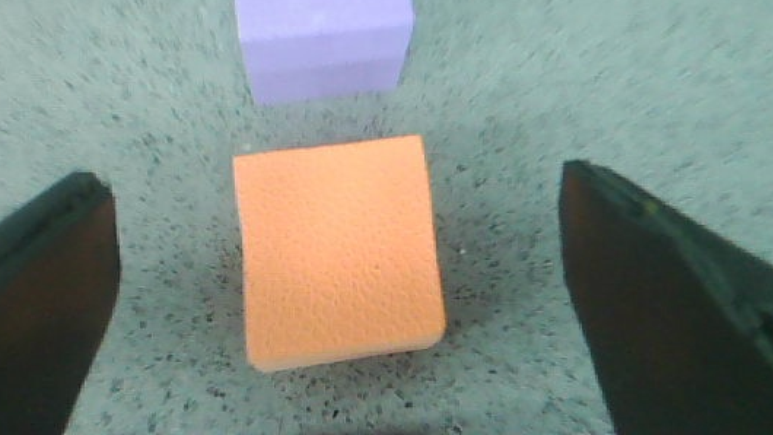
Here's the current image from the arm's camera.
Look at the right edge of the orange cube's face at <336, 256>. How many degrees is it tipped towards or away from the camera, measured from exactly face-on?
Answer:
1° away from the camera
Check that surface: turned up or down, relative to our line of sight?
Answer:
Up
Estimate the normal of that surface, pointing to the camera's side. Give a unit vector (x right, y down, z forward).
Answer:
[0.09, -0.22, -0.97]
